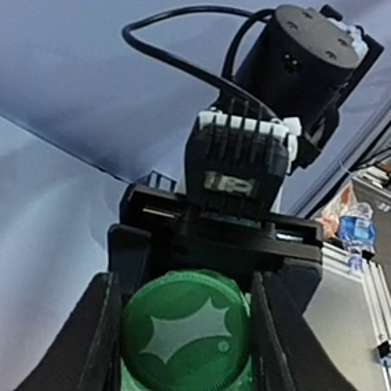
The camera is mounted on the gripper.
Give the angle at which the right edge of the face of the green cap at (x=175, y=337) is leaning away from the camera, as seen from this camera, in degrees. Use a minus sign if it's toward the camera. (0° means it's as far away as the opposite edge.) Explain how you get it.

Normal (right, down, forward): (-0.09, -0.16, -0.98)
Result: -7

